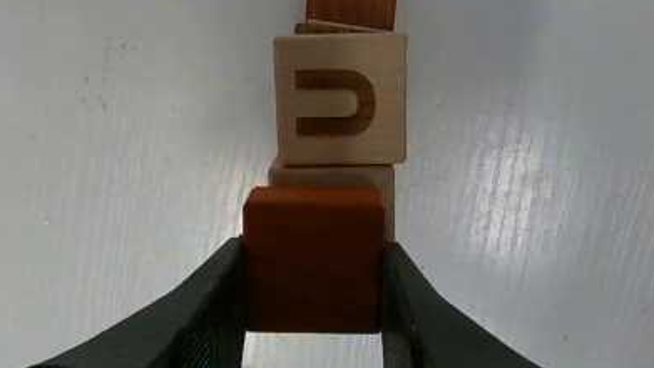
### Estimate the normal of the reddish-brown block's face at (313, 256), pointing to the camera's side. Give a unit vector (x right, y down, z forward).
x=-0.03, y=0.20, z=-0.98

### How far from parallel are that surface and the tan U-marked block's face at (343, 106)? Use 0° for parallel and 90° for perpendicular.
1°.

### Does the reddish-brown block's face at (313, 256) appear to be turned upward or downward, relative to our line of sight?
Down.

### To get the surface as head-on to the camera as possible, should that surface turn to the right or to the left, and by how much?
Turn it 3° right.

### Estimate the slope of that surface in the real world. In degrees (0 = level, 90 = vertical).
2°.

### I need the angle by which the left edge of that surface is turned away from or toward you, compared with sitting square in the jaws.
0°.

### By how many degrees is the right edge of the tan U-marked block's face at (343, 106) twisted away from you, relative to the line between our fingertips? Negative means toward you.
-1

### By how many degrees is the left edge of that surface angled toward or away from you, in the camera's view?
1° away.

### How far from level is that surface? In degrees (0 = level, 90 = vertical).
1°.

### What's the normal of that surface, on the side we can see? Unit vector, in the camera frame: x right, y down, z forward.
x=-0.04, y=0.22, z=-0.98

